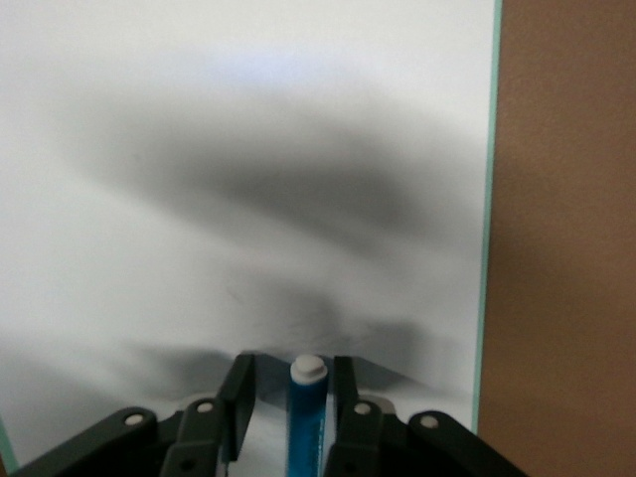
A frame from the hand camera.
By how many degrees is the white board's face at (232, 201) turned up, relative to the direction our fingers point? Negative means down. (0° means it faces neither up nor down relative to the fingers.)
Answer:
-9
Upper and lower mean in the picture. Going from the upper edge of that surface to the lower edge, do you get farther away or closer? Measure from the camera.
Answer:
Farther away.
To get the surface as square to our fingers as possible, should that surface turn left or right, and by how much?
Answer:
Turn it 3° right.
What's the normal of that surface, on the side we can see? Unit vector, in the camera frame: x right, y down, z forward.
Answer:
(-0.04, 0.26, -0.96)
